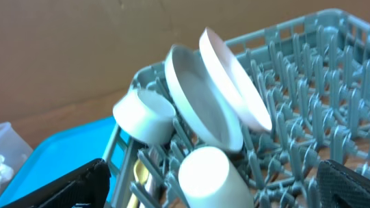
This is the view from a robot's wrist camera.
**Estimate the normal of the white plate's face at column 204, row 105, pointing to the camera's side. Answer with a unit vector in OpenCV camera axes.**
[0.77, -0.53, -0.35]

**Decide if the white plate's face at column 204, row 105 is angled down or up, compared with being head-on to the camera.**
Up.

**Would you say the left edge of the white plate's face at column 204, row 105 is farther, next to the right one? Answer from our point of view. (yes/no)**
No.

